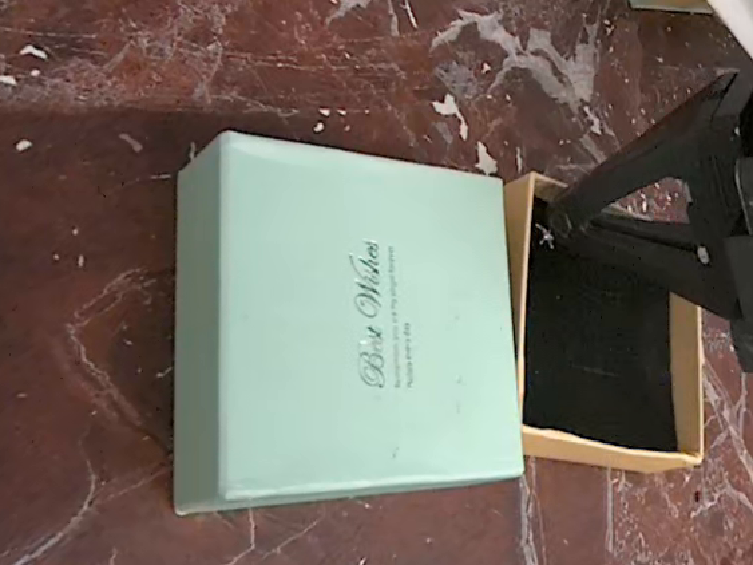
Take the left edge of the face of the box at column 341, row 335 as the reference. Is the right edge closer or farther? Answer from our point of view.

farther

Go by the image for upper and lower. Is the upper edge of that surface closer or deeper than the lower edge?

deeper

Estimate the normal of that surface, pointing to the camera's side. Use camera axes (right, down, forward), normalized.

x=0.48, y=-0.24, z=-0.85

